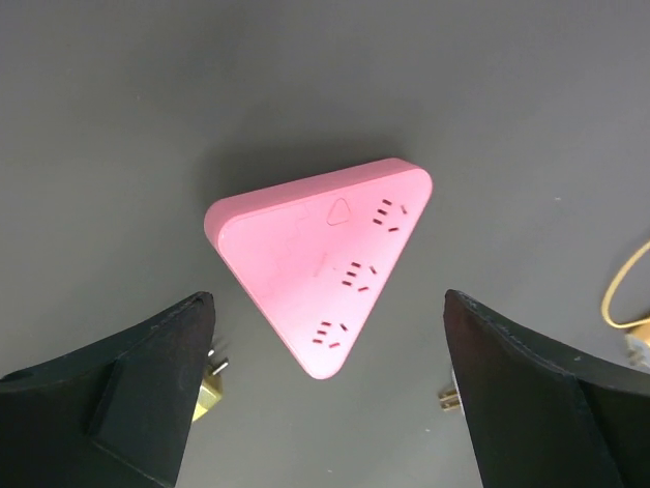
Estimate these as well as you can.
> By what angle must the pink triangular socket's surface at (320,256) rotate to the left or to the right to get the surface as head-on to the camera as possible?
turn it to the left by 29 degrees
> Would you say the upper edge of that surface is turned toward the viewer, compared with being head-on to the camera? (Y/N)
Y
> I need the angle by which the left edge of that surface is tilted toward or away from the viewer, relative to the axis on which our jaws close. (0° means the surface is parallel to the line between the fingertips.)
toward the viewer by 28 degrees
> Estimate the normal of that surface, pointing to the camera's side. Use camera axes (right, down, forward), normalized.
x=0.46, y=0.36, z=-0.81
